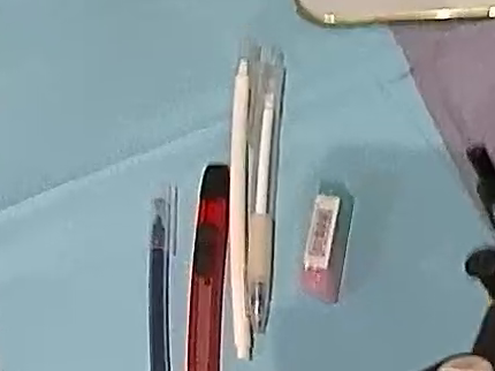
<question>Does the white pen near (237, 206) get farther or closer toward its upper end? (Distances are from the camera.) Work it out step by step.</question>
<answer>Ends: upper (245, 53); lower (242, 359)
Axis, lower to upper (right, down, forward): x=0.04, y=-0.89, z=0.46
Result: Farther.</answer>
